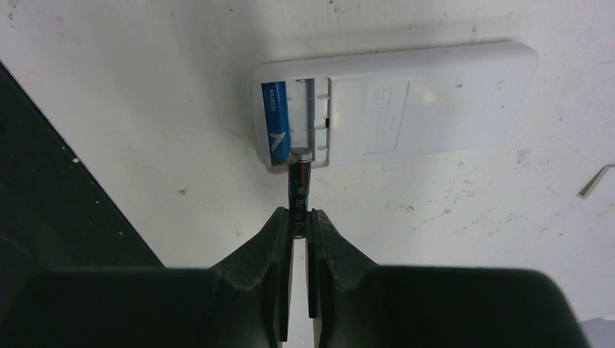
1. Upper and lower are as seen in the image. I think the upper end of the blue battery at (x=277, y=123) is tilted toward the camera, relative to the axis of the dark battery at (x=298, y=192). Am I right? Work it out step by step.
Ends: upper (x=273, y=82); lower (x=281, y=163)
Axis, lower to upper (right, down, forward): [-0.02, -0.72, -0.69]
Other ends: upper (x=300, y=147); lower (x=296, y=238)
Other axis, lower to upper: [0.04, -0.90, -0.44]
Result: yes
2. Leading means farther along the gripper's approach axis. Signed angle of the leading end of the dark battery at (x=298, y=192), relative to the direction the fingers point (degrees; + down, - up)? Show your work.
Ends: upper (x=300, y=147); lower (x=296, y=238)
Axis, lower to upper (right, down, forward): [0.04, -0.90, -0.44]
Fingers: [-0.01, -0.77, 0.64]
Result: -66
